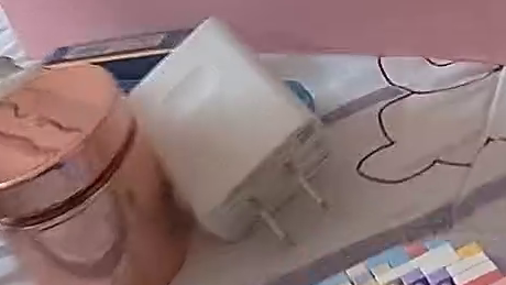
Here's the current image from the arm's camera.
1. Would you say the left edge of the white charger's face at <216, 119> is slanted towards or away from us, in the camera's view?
Away.
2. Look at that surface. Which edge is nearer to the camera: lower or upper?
Lower.
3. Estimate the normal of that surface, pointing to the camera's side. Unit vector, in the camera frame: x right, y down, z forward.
[-0.37, -0.40, -0.84]
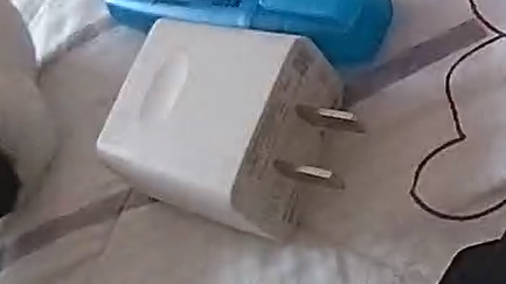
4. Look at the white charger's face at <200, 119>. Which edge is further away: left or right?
Left.
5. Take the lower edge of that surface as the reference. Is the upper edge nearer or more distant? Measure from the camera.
More distant.
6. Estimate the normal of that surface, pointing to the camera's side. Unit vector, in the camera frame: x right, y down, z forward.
[-0.58, -0.43, -0.69]
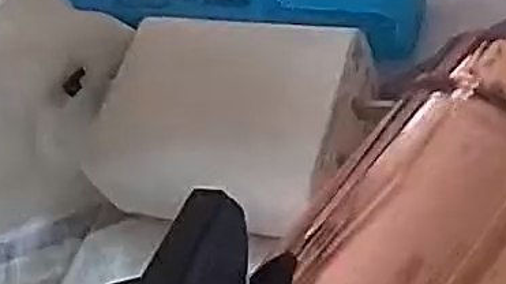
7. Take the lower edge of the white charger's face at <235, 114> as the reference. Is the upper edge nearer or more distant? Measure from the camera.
More distant.
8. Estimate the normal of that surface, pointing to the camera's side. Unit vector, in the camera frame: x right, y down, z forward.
[-0.34, -0.50, -0.80]
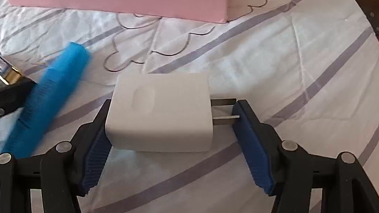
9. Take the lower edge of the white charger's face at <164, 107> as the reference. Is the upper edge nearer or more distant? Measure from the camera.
More distant.
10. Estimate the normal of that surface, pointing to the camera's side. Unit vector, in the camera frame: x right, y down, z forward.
[-0.01, -0.58, -0.81]
